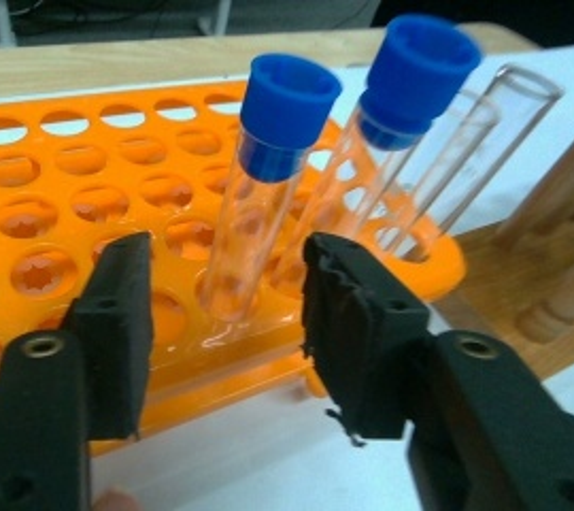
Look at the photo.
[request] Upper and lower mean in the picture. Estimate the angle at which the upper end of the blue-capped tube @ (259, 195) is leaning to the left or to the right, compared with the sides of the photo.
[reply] Right by 16 deg
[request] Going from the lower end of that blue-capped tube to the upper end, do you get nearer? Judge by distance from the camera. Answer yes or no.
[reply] Yes
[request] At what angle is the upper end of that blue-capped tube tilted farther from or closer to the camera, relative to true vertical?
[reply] Farther by 1 deg
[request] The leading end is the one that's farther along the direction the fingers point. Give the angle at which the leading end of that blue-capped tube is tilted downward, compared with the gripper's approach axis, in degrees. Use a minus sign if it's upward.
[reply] 59
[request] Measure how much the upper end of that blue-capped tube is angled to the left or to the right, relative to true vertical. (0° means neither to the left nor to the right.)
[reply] Left by 2 deg
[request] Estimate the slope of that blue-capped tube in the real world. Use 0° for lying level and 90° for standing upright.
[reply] 88 deg
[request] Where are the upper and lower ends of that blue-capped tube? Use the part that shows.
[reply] (300, 57) and (222, 321)
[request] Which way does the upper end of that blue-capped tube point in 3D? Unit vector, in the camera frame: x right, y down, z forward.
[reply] [0.26, -0.66, -0.70]
